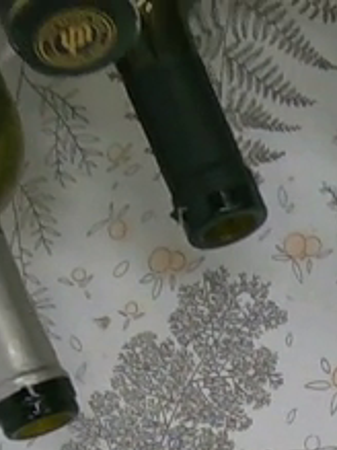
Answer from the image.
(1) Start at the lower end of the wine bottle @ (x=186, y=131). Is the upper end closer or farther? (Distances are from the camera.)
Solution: farther
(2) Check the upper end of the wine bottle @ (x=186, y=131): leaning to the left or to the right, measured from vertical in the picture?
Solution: left
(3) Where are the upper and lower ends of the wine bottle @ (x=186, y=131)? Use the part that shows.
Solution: (x=137, y=2) and (x=230, y=244)
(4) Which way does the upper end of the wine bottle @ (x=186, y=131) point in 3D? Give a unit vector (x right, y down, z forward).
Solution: (-0.31, -0.87, 0.39)
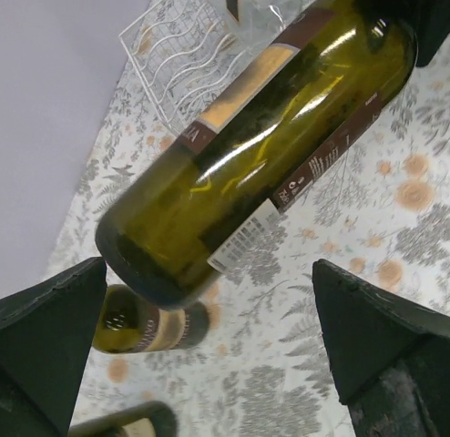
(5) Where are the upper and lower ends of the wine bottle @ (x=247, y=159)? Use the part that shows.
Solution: (x=391, y=8) and (x=127, y=285)
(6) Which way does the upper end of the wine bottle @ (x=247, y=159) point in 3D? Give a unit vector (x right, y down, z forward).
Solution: (0.69, -0.72, 0.01)
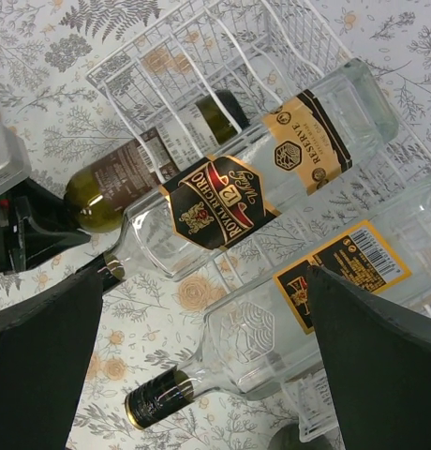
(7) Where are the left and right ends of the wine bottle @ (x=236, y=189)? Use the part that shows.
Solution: (x=102, y=277) and (x=384, y=93)
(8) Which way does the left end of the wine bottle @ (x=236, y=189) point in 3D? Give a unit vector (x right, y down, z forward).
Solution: (-0.84, 0.54, 0.12)
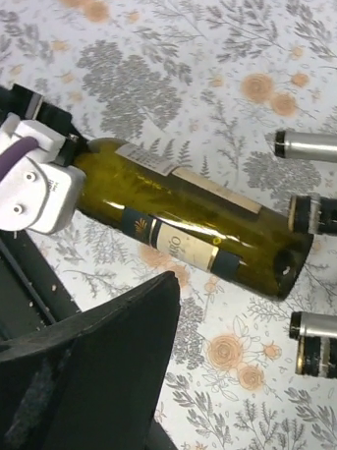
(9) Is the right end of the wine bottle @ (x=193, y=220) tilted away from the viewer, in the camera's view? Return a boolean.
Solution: false
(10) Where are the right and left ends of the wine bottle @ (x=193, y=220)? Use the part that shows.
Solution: (x=300, y=269) and (x=71, y=163)
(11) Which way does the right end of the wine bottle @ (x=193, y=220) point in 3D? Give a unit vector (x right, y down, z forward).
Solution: (0.85, 0.42, -0.32)
